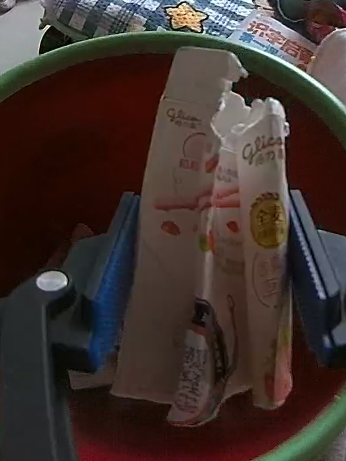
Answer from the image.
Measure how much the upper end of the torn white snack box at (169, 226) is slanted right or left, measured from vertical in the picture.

9 degrees right

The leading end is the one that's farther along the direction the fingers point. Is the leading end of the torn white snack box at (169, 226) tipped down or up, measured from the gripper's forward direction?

up

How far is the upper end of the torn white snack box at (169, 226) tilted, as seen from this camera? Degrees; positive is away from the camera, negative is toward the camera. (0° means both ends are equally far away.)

10

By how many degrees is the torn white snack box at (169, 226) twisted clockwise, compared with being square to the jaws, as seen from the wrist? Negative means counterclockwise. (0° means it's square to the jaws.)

9

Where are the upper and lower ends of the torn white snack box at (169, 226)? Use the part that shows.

(198, 46) and (144, 403)

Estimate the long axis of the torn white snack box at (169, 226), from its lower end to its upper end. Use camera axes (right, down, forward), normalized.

x=0.15, y=-0.98, z=0.13

